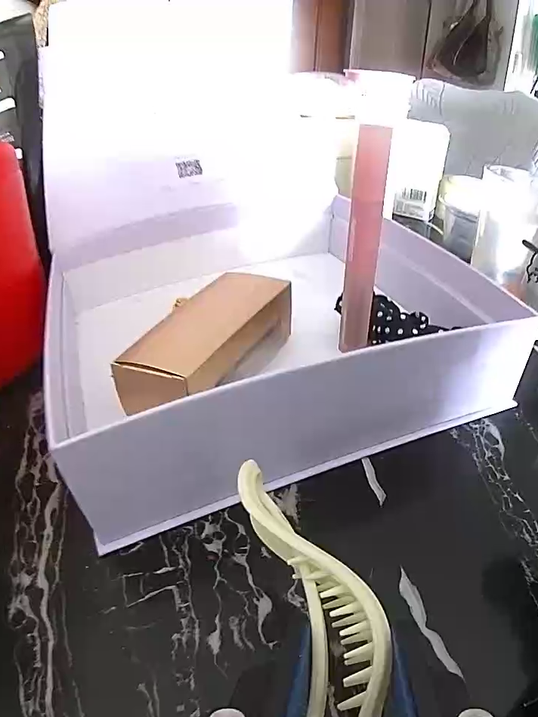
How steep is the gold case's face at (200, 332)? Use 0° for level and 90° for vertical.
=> 2°
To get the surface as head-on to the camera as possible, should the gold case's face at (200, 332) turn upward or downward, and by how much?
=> Turn it 58° down
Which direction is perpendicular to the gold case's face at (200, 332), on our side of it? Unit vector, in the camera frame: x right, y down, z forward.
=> (-0.01, -0.81, -0.58)
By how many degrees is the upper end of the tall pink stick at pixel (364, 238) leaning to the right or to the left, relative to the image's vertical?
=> 6° right
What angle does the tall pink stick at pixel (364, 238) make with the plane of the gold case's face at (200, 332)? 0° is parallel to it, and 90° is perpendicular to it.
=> 88°
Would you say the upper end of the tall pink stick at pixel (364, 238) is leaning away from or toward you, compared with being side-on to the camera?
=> Toward
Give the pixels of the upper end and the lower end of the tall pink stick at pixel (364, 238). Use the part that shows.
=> (376, 125) and (352, 353)
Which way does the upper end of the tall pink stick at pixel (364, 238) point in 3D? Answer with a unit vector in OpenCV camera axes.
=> (-0.04, -0.83, -0.56)
